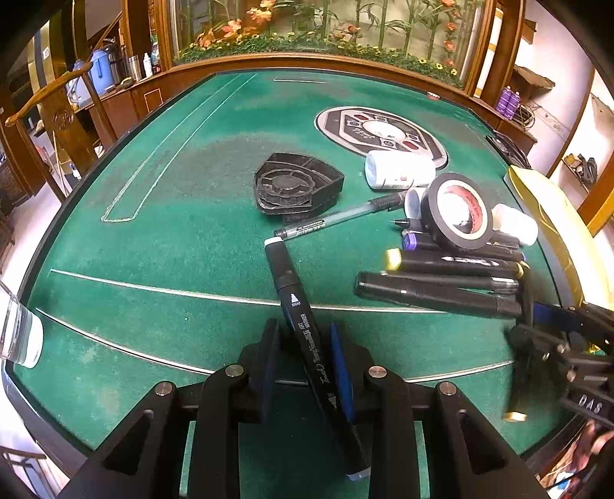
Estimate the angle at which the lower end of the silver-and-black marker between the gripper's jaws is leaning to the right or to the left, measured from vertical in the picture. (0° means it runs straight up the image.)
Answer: Right by 20°.
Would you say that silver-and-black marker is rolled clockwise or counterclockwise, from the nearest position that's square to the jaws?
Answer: CCW.
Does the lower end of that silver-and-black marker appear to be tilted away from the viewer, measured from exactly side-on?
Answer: No.
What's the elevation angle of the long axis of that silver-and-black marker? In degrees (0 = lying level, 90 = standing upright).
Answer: 0°.
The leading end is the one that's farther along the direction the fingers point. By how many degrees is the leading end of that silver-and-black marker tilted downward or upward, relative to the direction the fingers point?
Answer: Up by 43°.
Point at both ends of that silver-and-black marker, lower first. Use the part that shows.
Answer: (x=360, y=478) and (x=271, y=237)
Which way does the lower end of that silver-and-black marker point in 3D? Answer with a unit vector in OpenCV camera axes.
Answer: x=0.33, y=0.77, z=-0.54
